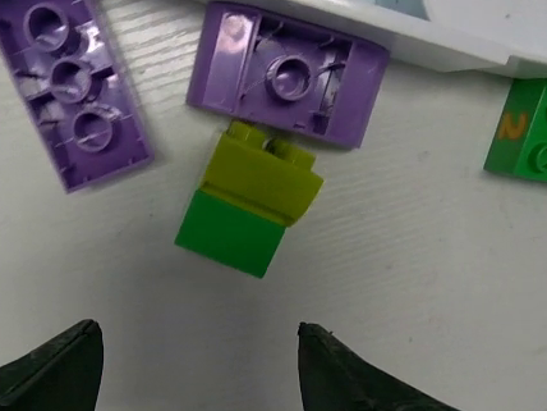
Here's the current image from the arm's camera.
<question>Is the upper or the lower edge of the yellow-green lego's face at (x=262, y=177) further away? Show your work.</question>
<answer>Normal (right, down, forward): x=-0.10, y=0.57, z=-0.81
Result: The lower edge</answer>
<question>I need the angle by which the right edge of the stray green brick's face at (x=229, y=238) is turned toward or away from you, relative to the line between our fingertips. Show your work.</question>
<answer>Normal (right, down, forward): x=0.07, y=0.29, z=-0.95
Line between the fingertips: x=0.99, y=0.01, z=0.10
Result: Toward me by 2 degrees</answer>
